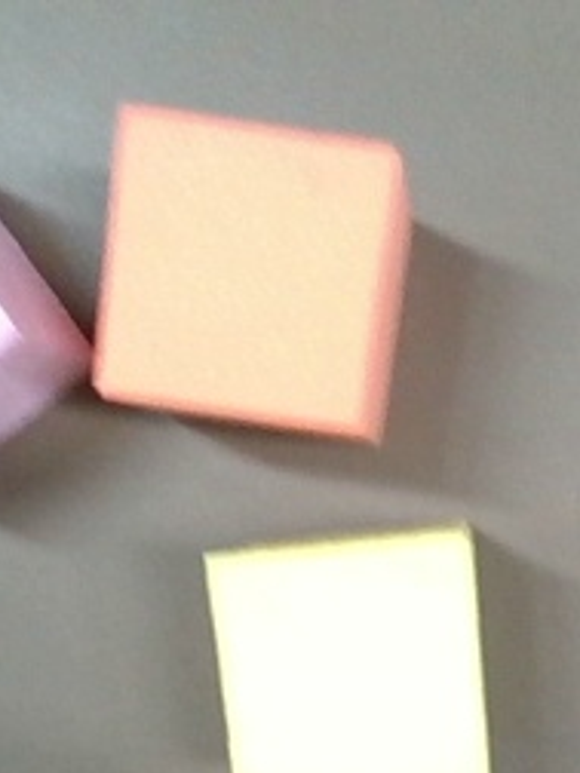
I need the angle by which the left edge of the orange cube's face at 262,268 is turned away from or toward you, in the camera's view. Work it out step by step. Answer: Normal (right, down, forward): (-0.16, -0.10, -0.98)
Result: Away by 11 deg
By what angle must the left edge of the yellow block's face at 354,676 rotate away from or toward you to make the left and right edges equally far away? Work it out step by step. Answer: Normal (right, down, forward): (-0.16, -0.08, -0.98)
Result: Turn it toward me by 6 deg
